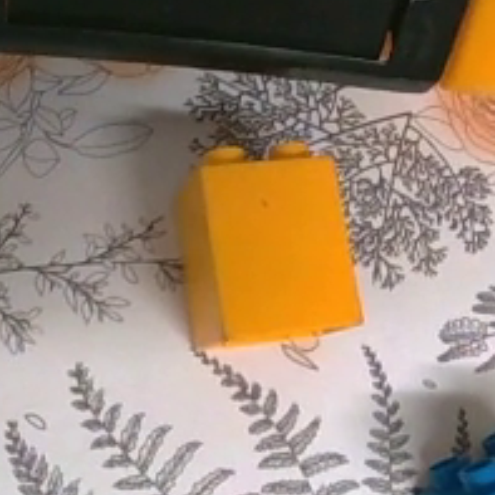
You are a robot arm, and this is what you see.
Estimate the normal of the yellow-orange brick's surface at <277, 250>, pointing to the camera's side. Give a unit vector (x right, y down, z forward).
(0.26, -0.16, -0.95)

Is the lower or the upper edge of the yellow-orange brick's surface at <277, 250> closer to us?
Lower.

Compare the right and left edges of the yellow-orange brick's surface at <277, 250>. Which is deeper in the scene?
Right.

